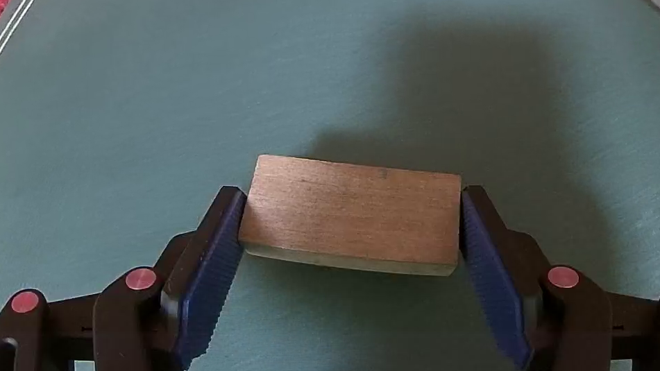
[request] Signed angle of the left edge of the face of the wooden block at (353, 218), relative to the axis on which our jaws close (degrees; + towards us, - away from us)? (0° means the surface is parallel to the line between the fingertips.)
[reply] -3
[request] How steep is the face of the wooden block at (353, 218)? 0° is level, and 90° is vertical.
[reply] 9 degrees
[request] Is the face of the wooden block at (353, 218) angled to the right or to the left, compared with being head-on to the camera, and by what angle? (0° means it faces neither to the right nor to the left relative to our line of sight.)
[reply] 2 degrees left
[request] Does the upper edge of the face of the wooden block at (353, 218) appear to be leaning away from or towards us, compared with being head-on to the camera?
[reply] away
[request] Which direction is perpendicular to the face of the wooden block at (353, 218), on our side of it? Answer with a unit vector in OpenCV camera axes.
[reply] [-0.08, -0.37, -0.93]
